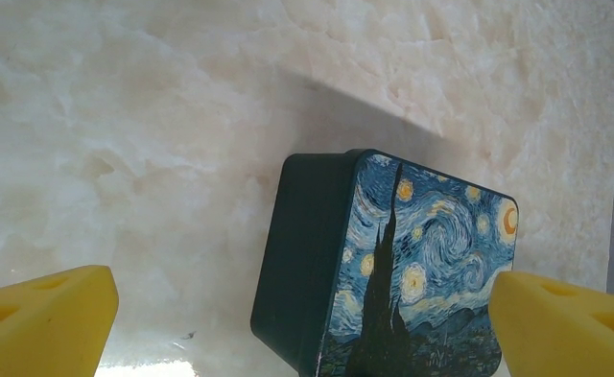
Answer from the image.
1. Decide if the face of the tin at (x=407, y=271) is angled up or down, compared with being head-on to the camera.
Down.
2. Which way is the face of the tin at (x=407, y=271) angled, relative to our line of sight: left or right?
Right.
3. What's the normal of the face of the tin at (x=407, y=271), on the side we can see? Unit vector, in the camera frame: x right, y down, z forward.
[0.57, 0.07, -0.82]
